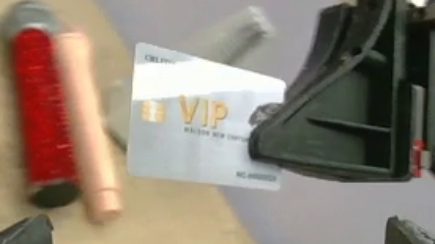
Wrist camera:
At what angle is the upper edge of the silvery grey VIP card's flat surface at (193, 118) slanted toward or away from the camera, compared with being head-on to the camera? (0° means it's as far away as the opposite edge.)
away from the camera by 4 degrees

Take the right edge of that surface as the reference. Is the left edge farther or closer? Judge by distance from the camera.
closer

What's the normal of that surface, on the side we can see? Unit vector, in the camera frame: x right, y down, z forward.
[0.57, -0.06, -0.82]

